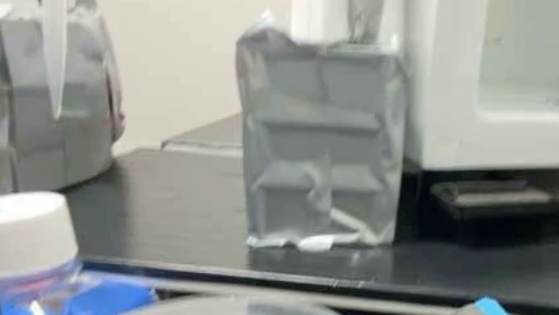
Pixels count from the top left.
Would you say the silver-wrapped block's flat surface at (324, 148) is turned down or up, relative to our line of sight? down
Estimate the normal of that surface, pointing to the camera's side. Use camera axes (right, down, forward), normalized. [-0.10, 0.21, -0.97]
